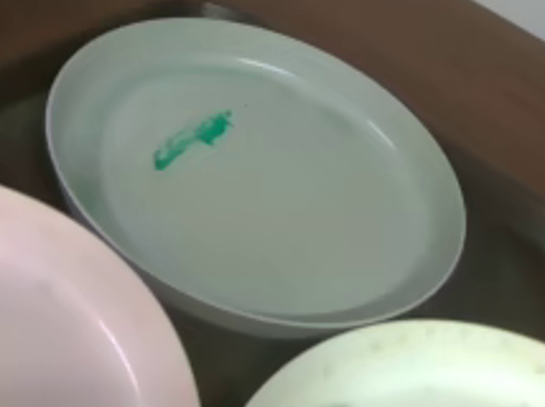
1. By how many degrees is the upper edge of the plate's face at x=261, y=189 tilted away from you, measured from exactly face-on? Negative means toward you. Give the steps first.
Normal (right, down, forward): x=0.34, y=-0.67, z=-0.66
Result: 46
